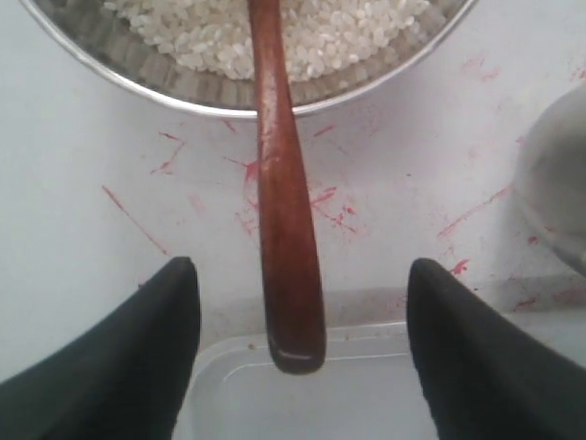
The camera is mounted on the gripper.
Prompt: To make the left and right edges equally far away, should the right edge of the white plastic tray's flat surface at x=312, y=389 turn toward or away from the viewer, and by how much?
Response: Turn it toward the viewer by 4 degrees

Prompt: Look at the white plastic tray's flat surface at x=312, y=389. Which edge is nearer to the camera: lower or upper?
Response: The upper edge

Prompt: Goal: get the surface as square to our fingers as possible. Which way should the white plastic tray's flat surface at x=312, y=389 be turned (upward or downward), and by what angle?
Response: Turn it downward by 12 degrees

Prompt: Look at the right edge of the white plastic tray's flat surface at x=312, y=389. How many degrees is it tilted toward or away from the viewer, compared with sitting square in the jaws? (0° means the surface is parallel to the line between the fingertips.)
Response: Away from the viewer by 1 degree

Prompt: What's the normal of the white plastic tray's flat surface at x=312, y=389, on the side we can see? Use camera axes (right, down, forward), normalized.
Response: x=0.02, y=0.21, z=-0.98

